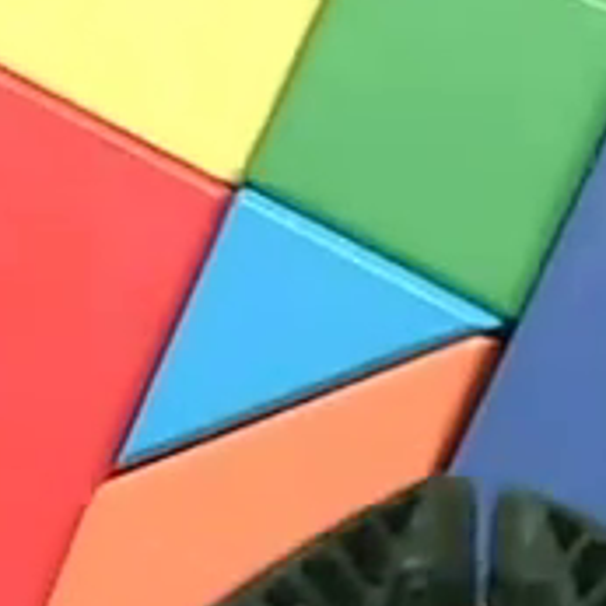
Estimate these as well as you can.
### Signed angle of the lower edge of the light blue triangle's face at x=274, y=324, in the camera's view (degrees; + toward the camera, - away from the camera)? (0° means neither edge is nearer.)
2

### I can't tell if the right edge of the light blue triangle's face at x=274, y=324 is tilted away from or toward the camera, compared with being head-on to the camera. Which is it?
Toward the camera

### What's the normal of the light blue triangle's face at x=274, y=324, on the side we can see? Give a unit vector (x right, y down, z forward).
x=-0.44, y=-0.04, z=-0.90

